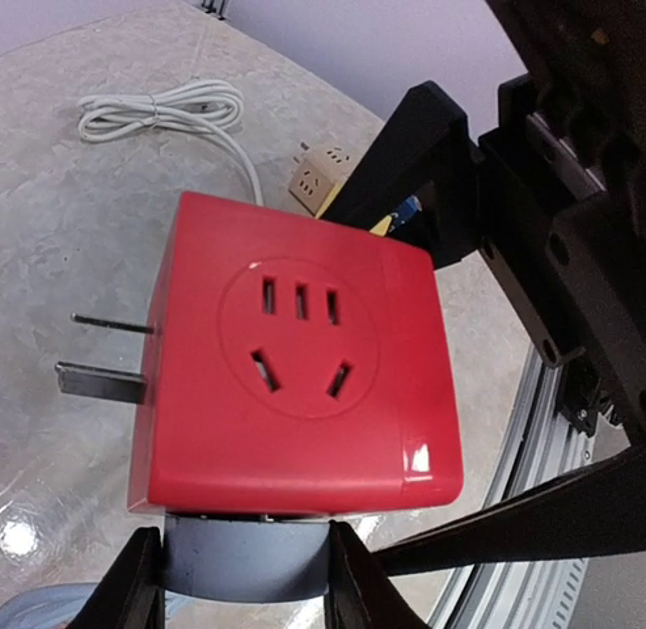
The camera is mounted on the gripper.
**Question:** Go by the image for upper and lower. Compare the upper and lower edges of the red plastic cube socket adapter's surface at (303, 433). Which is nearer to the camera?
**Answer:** lower

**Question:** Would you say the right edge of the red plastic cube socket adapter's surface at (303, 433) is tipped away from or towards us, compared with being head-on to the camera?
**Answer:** away

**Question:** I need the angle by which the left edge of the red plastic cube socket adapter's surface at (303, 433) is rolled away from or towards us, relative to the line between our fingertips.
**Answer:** 15° towards

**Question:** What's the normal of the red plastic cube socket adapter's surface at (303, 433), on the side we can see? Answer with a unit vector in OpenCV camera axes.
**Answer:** (0.40, -0.43, -0.81)

